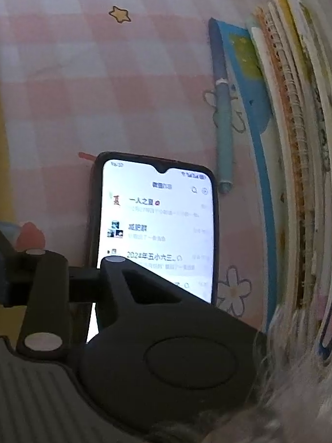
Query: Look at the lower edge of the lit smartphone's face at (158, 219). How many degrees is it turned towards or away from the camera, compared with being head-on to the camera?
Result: 15° towards the camera.
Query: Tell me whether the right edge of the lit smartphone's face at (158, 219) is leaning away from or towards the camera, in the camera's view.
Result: Away from the camera.
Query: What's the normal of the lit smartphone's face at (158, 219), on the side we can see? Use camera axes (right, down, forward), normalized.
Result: (0.48, -0.23, -0.85)
